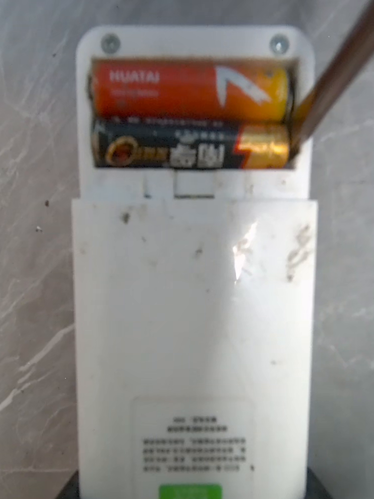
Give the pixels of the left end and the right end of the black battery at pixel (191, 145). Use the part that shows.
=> (92, 143) and (289, 147)
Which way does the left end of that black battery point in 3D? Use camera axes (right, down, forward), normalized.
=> [-1.00, -0.02, 0.04]
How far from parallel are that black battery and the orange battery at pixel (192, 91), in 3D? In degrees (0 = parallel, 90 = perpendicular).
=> 1 deg.
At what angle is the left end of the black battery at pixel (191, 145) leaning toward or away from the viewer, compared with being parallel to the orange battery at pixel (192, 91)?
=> Away from the viewer by 1 deg.
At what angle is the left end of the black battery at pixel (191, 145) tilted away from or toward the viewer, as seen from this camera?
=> Away from the viewer by 2 deg.
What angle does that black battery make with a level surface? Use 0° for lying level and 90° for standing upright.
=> 25 deg.
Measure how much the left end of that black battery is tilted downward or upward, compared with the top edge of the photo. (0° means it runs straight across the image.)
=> Upward by 1 deg.
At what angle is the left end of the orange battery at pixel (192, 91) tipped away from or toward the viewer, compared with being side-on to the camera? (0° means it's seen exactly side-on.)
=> Away from the viewer by 1 deg.
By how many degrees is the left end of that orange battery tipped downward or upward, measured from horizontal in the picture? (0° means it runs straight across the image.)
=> Upward by 2 deg.
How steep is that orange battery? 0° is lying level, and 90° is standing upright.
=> 26 deg.
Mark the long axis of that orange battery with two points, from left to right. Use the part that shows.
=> (90, 88) and (292, 94)
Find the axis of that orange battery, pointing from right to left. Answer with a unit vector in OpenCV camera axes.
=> [-1.00, -0.03, 0.03]
